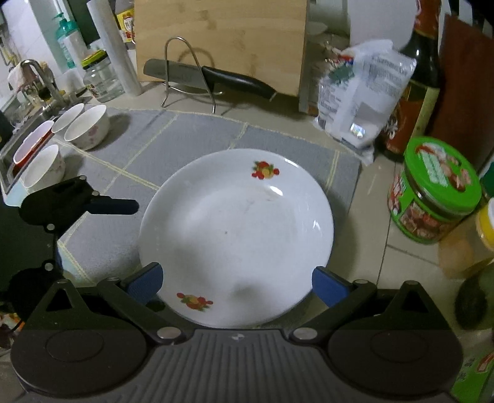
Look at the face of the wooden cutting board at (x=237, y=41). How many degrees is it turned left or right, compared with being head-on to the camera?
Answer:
Left by 30 deg.
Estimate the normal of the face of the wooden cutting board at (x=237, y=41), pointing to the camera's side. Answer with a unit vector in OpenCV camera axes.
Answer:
(-0.47, 0.53, -0.71)
